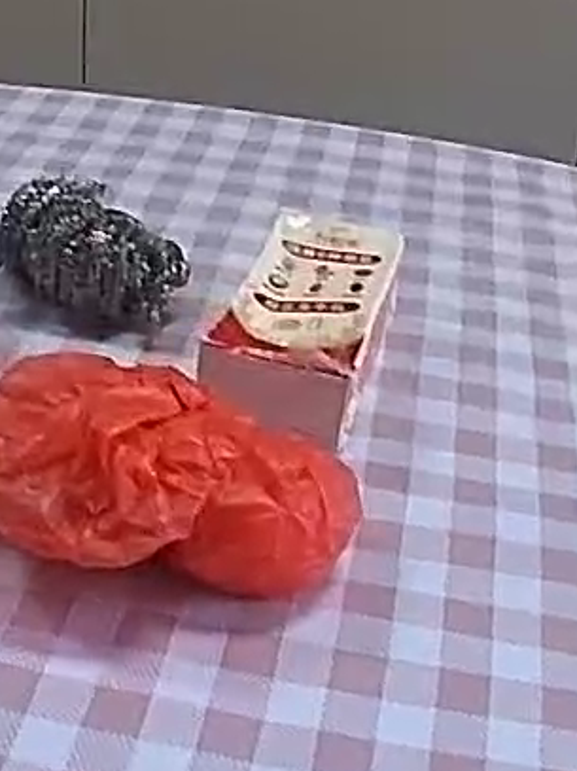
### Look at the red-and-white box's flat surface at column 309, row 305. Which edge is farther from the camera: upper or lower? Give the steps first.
Normal (right, down, forward): x=0.10, y=-0.82, z=-0.56
Result: upper

